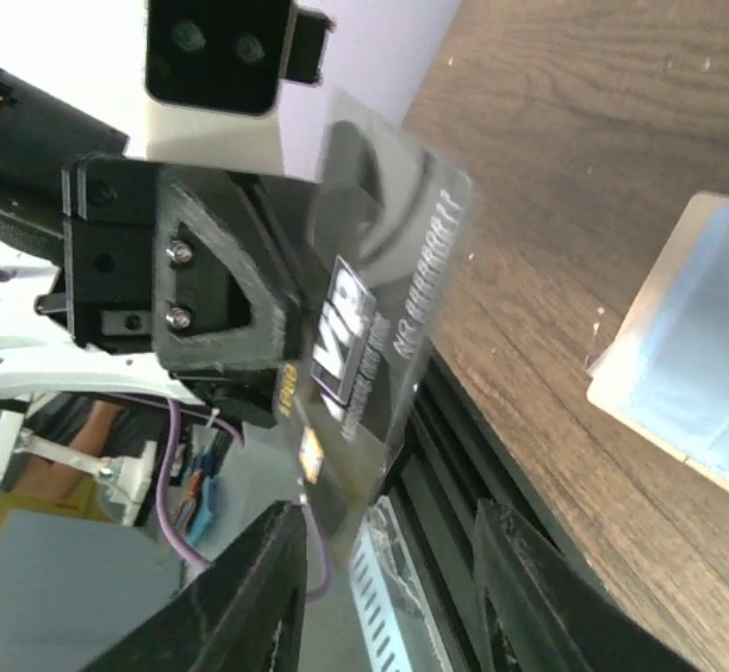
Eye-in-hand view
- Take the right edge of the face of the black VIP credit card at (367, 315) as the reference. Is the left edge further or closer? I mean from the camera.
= further
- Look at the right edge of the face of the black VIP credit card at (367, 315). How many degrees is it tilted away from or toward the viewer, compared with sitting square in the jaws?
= 61° toward the viewer
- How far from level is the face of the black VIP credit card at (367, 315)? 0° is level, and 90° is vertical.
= 19°
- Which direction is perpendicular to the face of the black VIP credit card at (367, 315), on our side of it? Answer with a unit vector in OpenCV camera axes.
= [-0.90, 0.03, -0.44]
